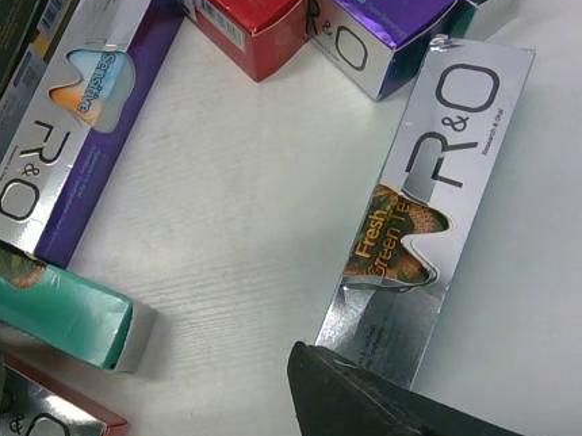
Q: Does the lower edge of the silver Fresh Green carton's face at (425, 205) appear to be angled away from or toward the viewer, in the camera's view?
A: Toward the viewer.
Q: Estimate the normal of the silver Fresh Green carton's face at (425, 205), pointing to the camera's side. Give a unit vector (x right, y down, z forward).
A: x=-0.03, y=-0.27, z=-0.96
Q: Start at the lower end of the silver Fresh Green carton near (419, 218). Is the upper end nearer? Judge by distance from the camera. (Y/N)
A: N
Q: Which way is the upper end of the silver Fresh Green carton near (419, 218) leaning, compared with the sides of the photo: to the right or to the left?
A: To the right.
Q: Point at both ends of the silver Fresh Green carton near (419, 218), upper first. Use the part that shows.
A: (486, 41) and (361, 370)
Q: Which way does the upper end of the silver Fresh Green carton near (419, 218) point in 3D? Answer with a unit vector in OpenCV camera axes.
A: x=0.34, y=-0.91, z=0.25
